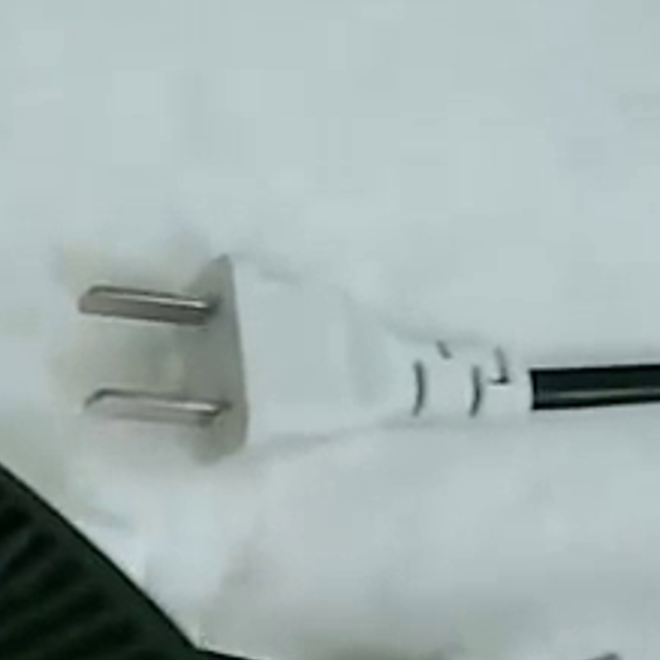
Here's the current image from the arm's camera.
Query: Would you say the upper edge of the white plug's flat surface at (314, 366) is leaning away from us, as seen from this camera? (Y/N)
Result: Y
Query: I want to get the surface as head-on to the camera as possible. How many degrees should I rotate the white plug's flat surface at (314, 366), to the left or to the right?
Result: turn it to the left by 21°
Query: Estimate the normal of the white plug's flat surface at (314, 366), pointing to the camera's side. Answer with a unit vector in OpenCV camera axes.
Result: x=0.35, y=-0.27, z=-0.90
